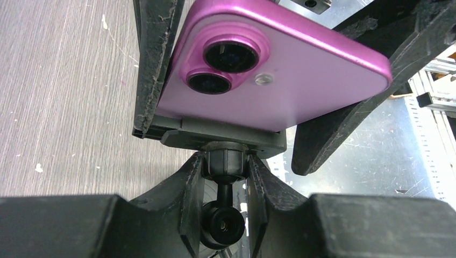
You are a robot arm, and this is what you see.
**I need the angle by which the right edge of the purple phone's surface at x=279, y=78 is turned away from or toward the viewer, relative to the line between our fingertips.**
Toward the viewer by 2°

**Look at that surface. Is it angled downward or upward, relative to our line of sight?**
Downward

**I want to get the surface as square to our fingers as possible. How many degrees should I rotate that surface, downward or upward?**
Turn it upward by 19°

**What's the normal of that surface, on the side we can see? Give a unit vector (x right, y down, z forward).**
x=-0.03, y=0.93, z=-0.36

